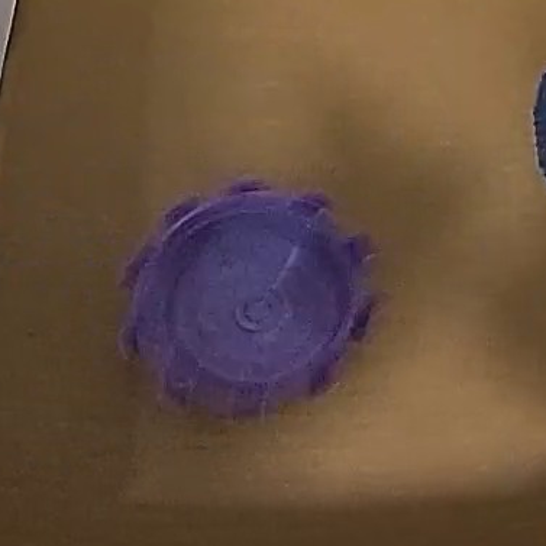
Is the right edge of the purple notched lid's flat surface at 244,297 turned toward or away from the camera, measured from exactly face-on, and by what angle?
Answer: 4° away from the camera
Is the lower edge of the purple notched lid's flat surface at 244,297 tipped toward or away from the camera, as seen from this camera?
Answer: Toward the camera
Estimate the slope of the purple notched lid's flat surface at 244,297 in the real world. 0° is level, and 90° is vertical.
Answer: 2°
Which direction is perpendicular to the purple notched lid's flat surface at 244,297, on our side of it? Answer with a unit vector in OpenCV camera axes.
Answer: [0.10, -0.33, -0.94]
